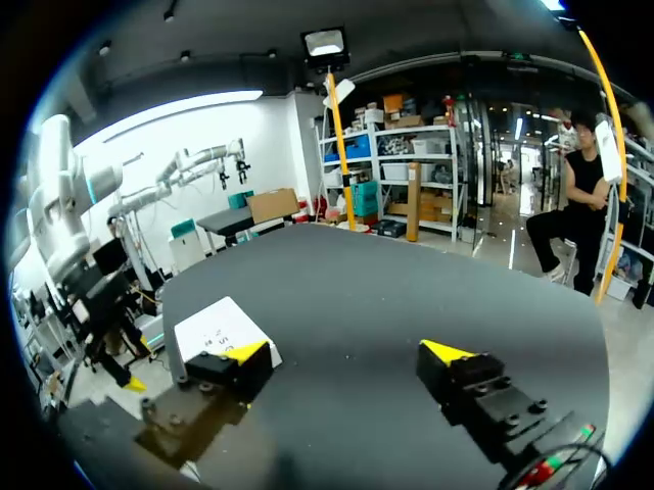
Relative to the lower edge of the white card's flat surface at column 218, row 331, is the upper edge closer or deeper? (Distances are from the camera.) deeper
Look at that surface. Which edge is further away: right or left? left
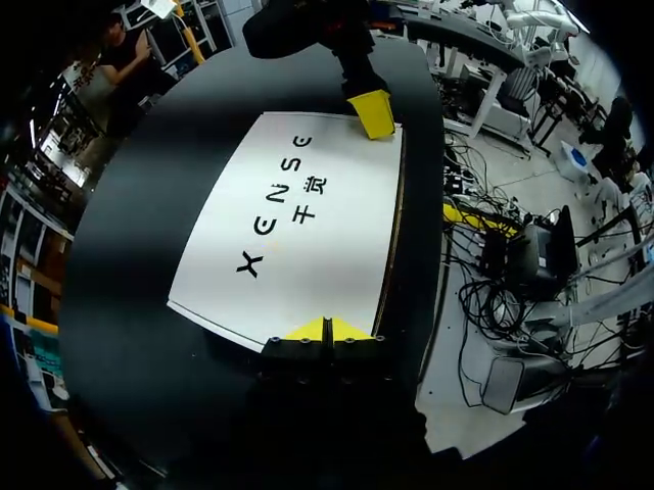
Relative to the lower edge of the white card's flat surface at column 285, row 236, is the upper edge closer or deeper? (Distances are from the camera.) deeper
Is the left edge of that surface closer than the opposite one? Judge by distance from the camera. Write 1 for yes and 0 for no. 0
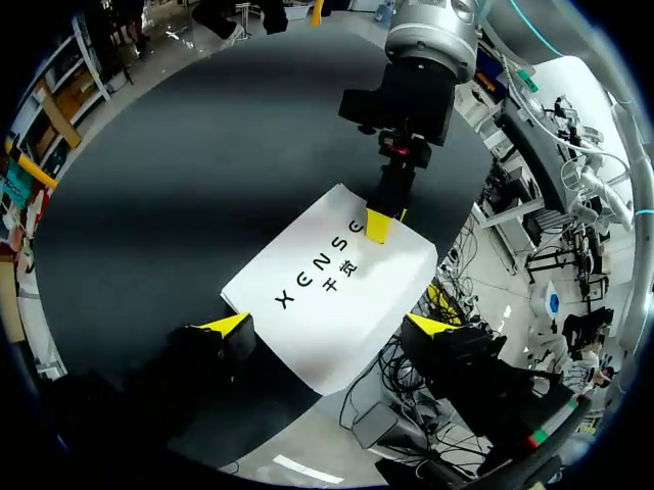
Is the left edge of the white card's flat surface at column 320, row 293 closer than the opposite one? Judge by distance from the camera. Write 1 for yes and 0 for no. 0
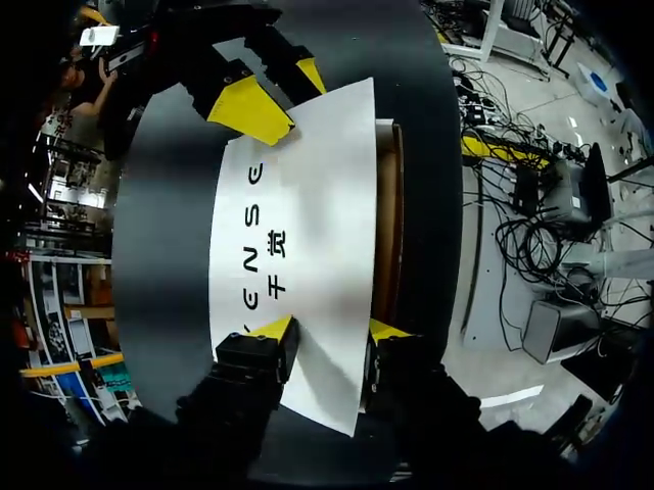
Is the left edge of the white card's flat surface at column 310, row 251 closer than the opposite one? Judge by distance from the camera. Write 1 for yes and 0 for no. 0
